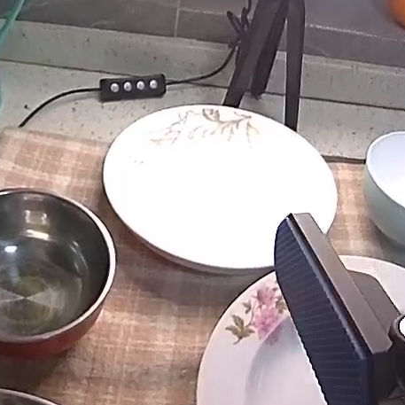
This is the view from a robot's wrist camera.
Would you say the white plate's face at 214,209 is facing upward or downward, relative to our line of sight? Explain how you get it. Normal (right, down, forward): (0.15, -0.67, -0.73)
Result: up
